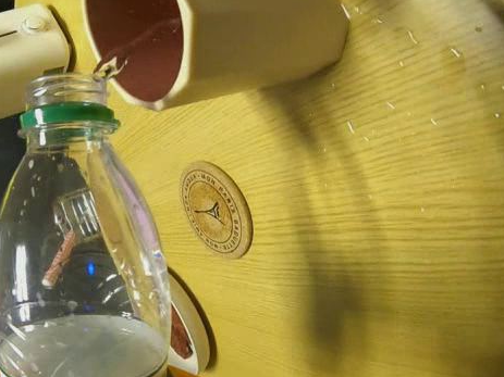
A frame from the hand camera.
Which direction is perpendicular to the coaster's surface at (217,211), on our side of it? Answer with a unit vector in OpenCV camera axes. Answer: [-0.75, 0.32, -0.57]
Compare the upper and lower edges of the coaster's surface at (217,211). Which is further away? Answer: lower
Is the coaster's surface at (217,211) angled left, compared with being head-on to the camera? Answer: yes
